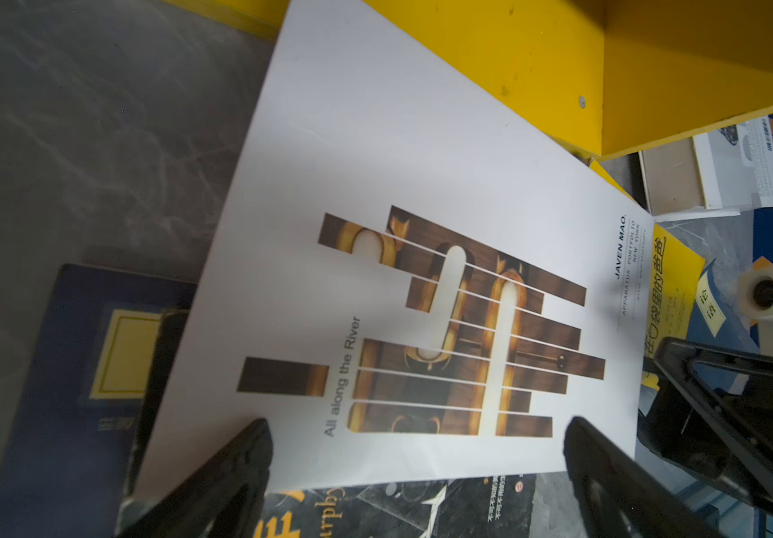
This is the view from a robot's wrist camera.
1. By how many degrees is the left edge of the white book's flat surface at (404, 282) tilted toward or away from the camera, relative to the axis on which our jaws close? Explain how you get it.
Normal (right, down, forward): [0.42, 0.00, -0.91]
Line between the fingertips: [1.00, 0.00, -0.10]
Result: toward by 31 degrees
